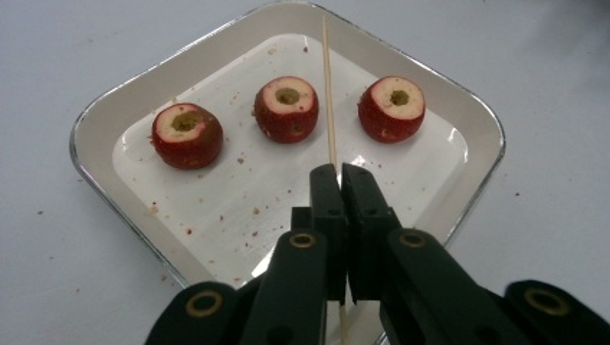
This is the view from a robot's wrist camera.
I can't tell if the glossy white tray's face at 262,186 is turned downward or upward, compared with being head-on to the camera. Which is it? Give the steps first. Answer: Normal (right, down, forward): x=0.06, y=-0.50, z=-0.86
Result: up
